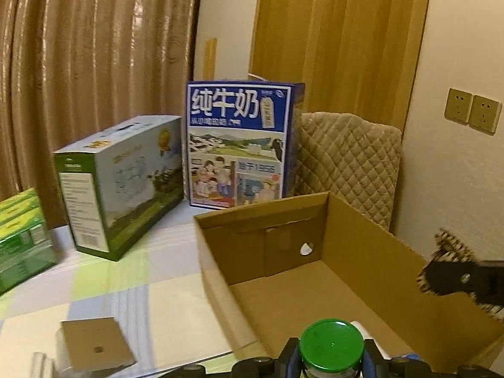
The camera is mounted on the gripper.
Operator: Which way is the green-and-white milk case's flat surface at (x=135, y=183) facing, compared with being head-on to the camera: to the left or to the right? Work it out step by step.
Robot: Normal (right, down, forward): x=0.94, y=0.13, z=-0.31
Result: to the right
